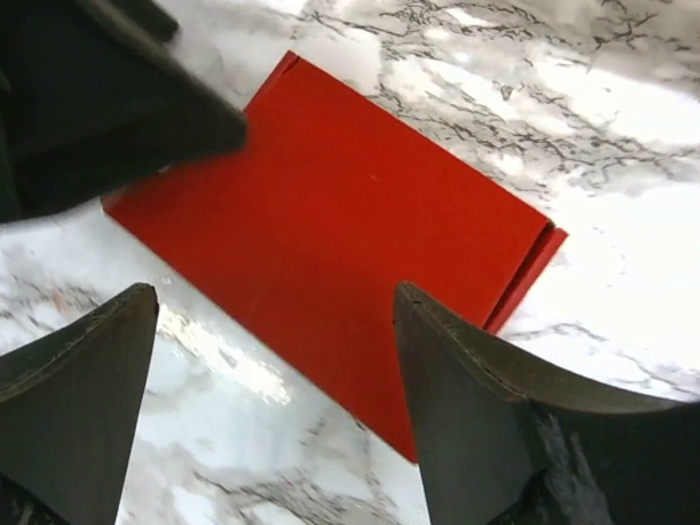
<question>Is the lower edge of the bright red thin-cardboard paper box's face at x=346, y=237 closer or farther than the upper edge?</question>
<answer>closer</answer>
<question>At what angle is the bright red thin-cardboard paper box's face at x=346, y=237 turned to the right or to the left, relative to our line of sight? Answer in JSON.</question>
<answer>{"direction": "right", "degrees": 2}</answer>
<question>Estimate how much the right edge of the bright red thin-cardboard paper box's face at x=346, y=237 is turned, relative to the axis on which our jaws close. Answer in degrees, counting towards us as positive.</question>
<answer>3</answer>
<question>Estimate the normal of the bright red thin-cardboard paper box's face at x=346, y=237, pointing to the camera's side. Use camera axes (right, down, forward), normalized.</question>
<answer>[0.05, -0.19, -0.98]</answer>
